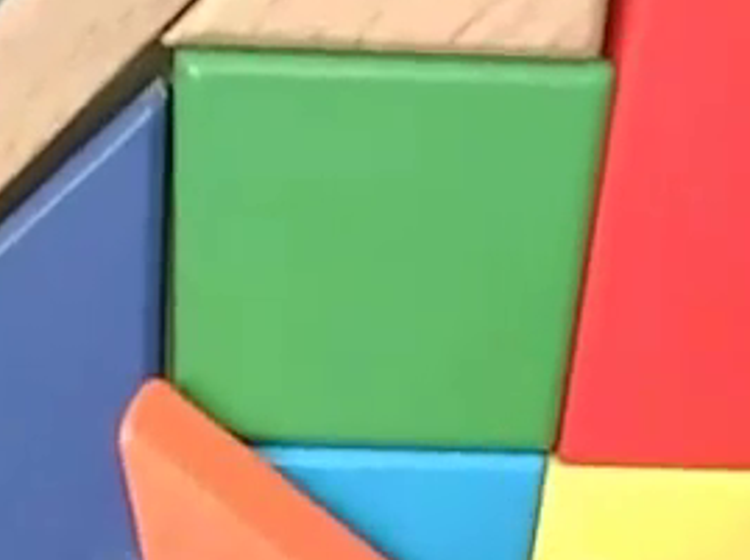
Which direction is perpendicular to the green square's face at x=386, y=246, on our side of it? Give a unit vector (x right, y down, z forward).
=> x=0.06, y=0.34, z=-0.94
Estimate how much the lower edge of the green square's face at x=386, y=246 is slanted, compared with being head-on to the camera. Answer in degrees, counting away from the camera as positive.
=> 18
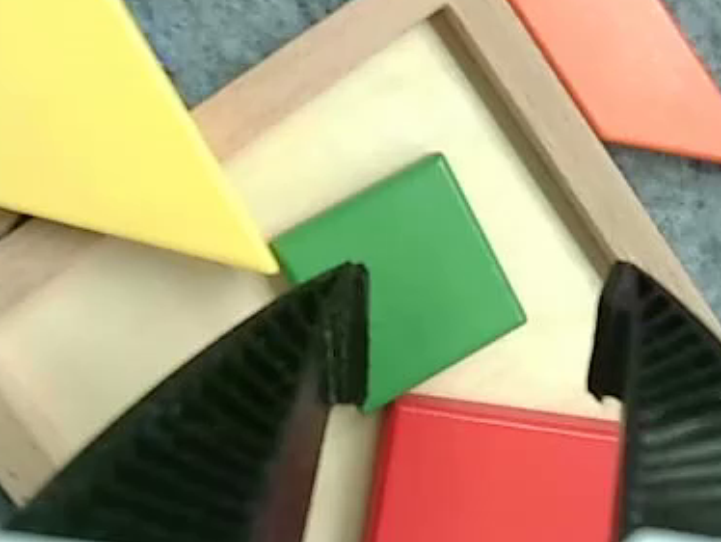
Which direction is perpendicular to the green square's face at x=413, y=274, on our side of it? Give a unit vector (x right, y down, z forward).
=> x=0.07, y=0.17, z=-0.98
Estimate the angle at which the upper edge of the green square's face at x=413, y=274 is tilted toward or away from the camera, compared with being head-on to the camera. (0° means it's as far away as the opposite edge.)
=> Toward by 10 degrees
